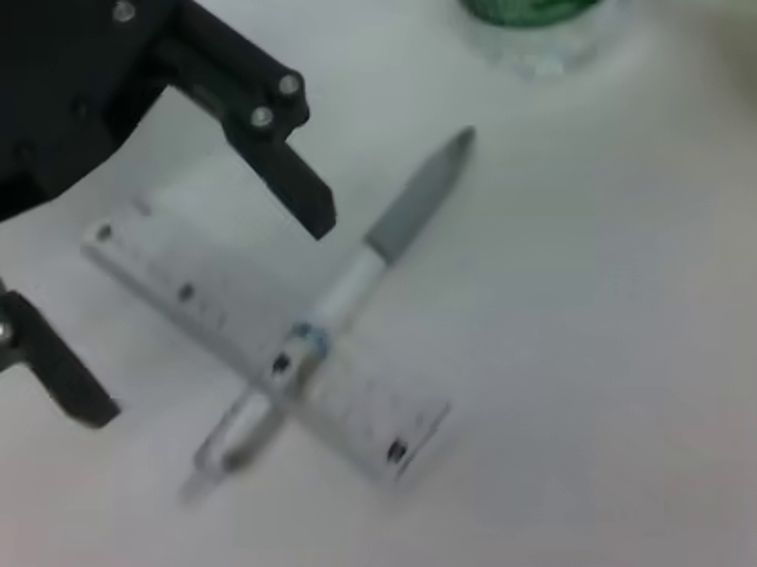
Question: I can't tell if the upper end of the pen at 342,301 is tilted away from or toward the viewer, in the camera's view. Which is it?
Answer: Away.

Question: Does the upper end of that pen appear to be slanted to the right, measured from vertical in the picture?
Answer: Yes.

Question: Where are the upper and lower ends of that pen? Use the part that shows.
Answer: 472,129 and 205,483

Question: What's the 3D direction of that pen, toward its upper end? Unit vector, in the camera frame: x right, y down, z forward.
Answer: (0.58, -0.77, 0.26)

